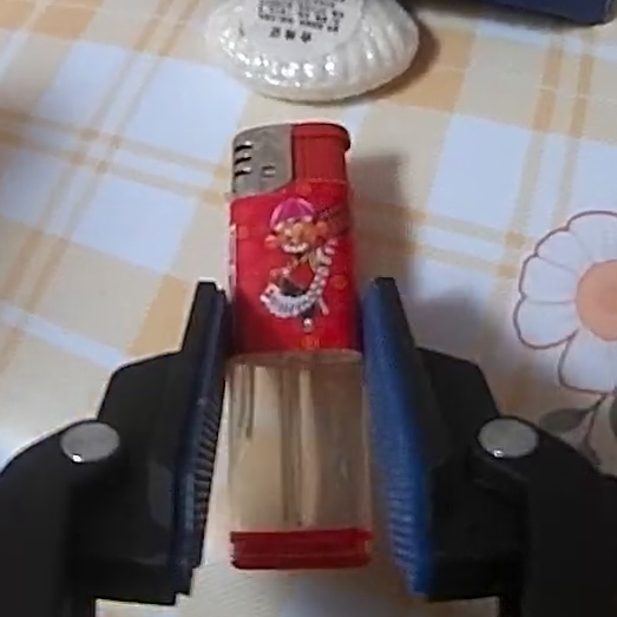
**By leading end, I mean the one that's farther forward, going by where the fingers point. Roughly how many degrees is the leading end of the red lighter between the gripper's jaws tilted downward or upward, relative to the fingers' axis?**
50 degrees up

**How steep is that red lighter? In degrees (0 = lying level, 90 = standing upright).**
8 degrees

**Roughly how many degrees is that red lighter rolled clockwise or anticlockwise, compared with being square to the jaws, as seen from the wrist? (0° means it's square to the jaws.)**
1 degree anticlockwise

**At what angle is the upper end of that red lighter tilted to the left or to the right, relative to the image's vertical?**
1 degree left

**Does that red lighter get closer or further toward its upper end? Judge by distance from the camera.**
further

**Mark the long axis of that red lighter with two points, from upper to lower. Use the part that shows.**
(294, 123) and (299, 568)

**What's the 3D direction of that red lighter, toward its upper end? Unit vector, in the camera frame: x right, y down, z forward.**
(-0.02, -0.98, 0.20)

